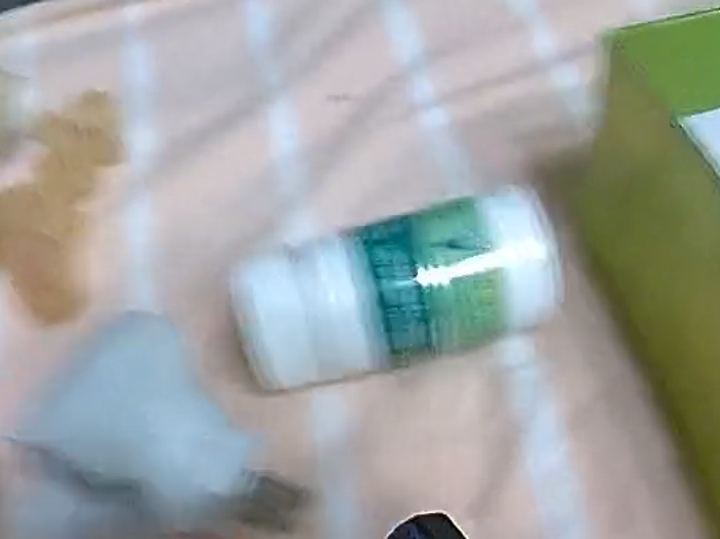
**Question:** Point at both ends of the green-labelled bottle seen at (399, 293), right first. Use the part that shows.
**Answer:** (557, 245) and (239, 338)

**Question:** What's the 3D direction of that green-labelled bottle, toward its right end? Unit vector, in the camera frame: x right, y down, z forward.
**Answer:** (0.96, -0.28, -0.02)

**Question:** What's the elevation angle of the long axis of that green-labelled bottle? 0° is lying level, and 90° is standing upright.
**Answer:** 5 deg.

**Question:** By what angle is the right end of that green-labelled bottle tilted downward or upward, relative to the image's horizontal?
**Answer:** Up by 16 deg.

